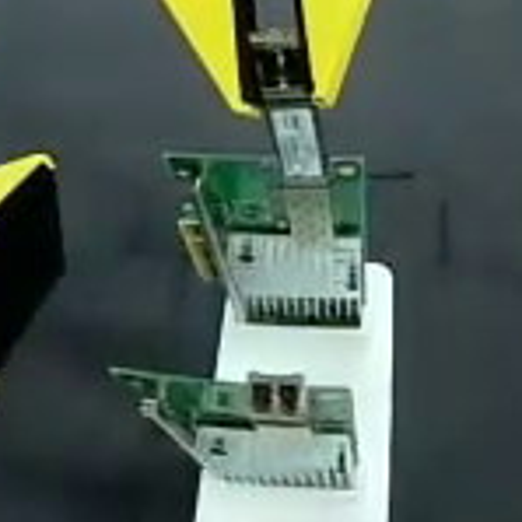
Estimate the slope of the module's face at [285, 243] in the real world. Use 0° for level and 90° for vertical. 86 degrees
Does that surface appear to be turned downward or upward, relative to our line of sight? downward
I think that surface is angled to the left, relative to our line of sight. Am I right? yep
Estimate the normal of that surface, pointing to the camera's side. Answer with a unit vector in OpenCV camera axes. x=-0.13, y=0.86, z=-0.49
